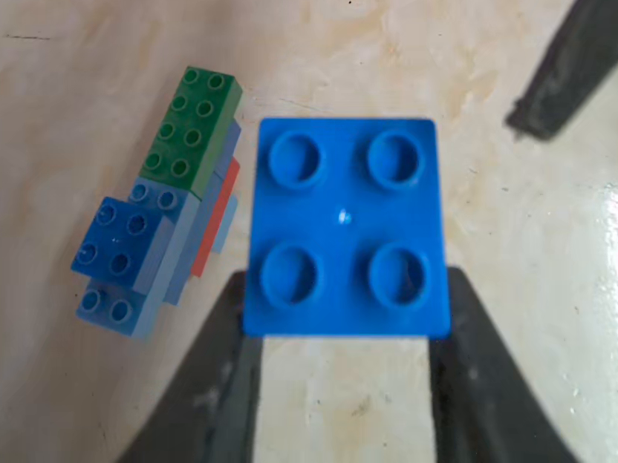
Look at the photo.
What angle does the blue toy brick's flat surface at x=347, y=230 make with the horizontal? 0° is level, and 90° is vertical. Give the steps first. Normal (right, down, forward): [-0.07, -0.01, -1.00]
Up: [-0.14, -0.21, -0.97]
Result: 12 degrees
